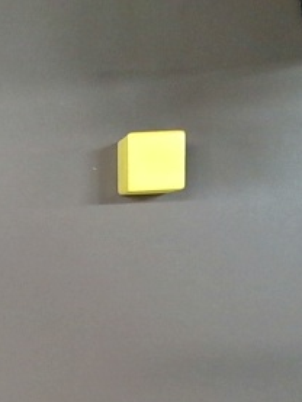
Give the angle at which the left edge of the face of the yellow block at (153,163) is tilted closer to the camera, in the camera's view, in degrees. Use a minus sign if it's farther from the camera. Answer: 15
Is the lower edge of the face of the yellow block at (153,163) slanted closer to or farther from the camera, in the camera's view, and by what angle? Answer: Closer by 5°.
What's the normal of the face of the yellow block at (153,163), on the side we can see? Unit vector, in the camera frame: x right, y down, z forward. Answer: x=0.26, y=-0.03, z=-0.97
